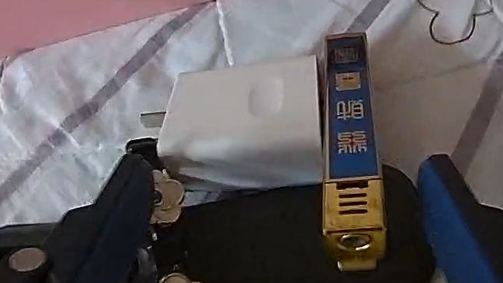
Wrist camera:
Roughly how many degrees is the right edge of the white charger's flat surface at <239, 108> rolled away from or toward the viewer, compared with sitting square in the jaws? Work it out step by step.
Normal (right, down, forward): x=-0.18, y=-0.64, z=-0.74
Line between the fingertips: x=1.00, y=0.01, z=-0.05
Result: toward the viewer by 9°

